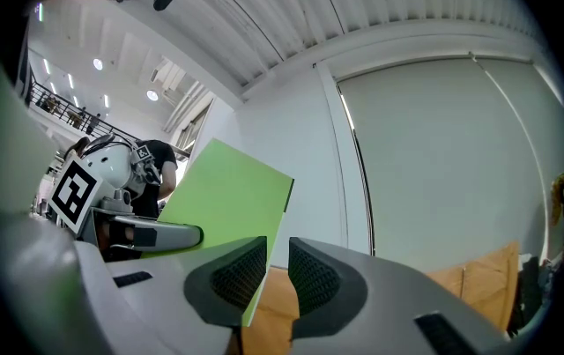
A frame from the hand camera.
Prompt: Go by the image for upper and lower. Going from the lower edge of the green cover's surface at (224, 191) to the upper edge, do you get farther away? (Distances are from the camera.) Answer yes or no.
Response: yes

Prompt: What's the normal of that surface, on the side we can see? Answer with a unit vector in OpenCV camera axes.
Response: (0.41, -0.40, -0.82)

